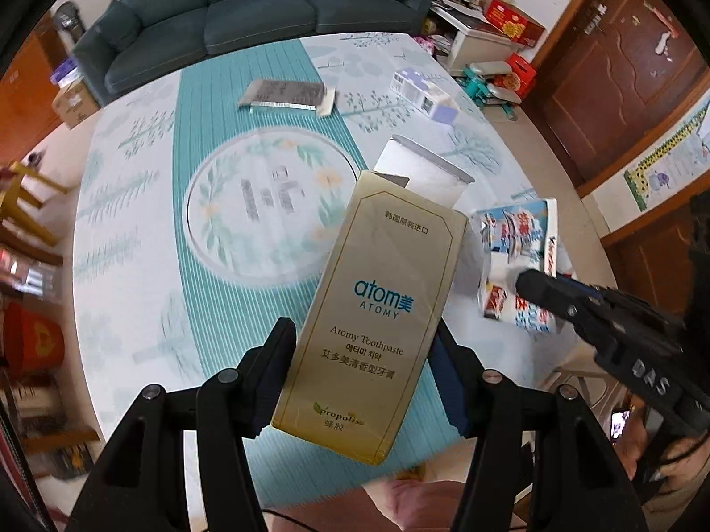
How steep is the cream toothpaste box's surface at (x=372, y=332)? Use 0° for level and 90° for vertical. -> 12 degrees
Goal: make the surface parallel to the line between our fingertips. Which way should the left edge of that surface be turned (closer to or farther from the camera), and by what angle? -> Turn it 7 degrees farther from the camera
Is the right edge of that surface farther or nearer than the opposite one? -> Farther
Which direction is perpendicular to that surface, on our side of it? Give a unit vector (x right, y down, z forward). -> x=0.13, y=-0.08, z=-0.99
